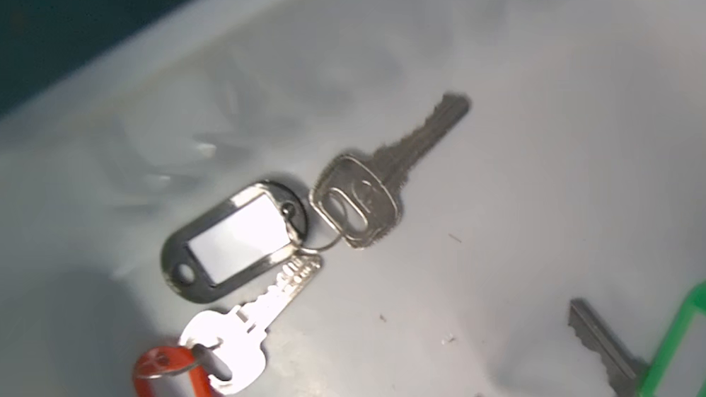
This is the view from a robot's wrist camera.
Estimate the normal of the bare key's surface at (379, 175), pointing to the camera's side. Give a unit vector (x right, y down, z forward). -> (-0.18, 0.10, -0.98)
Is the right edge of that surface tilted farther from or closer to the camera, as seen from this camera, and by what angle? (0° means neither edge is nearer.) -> 7° closer to the camera.
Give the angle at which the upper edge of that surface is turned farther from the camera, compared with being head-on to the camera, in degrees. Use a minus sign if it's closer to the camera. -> -3
